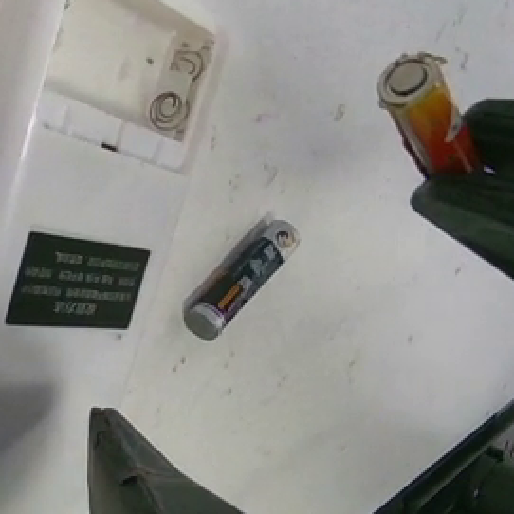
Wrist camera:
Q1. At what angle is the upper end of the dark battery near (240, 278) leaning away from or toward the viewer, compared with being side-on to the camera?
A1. 37 degrees away.

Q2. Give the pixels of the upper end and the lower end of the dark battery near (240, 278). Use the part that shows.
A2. (290, 224) and (192, 331)

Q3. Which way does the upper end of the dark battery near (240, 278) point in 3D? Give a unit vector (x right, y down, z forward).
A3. [0.52, -0.59, 0.62]

